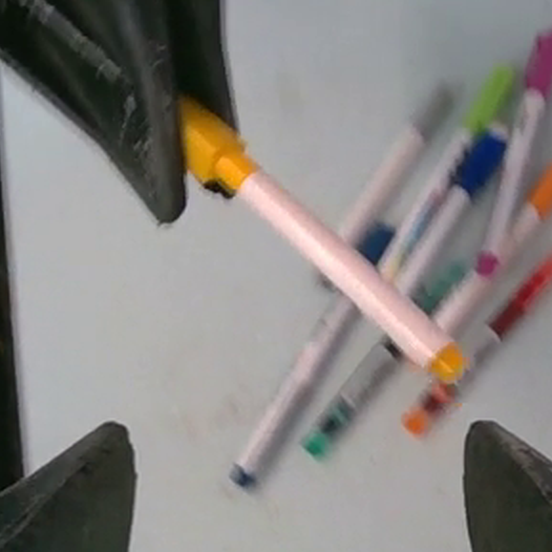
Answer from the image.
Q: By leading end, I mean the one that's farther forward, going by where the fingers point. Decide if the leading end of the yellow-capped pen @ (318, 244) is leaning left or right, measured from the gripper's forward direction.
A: left
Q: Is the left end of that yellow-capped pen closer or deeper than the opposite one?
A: deeper
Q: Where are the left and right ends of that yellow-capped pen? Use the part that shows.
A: (171, 113) and (461, 372)
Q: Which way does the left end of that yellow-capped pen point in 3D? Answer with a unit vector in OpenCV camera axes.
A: (-0.63, -0.60, 0.49)
